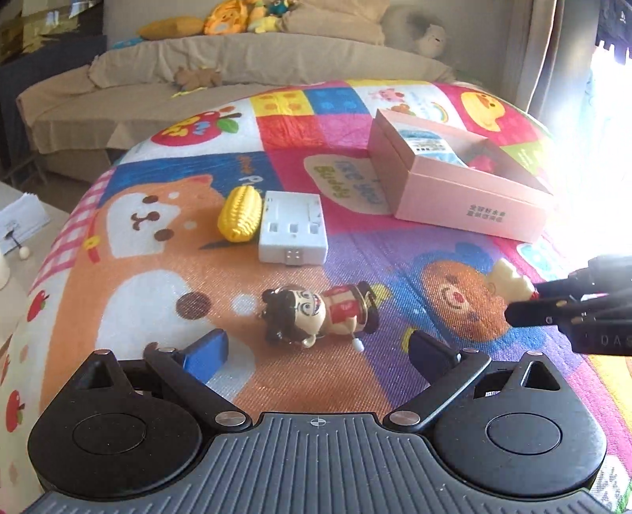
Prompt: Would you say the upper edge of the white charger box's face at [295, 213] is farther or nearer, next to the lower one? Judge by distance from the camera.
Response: Farther

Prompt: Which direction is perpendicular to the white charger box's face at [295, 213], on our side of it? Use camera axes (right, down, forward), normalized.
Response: x=0.13, y=-0.75, z=-0.65

